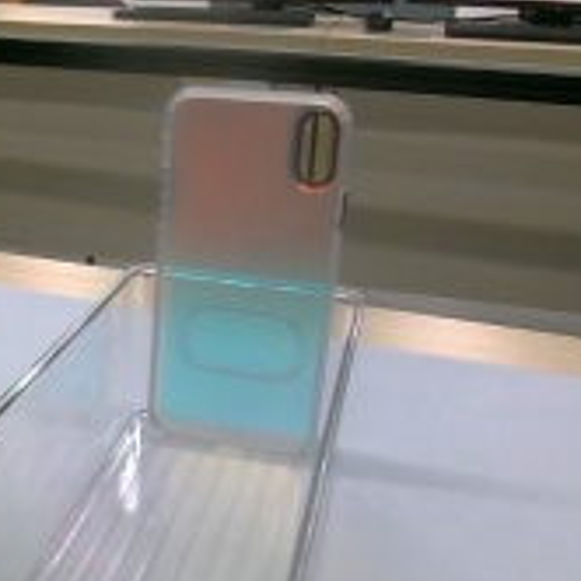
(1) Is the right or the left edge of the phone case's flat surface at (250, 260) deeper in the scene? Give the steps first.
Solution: Normal (right, down, forward): x=-0.11, y=0.26, z=-0.96
Result: left
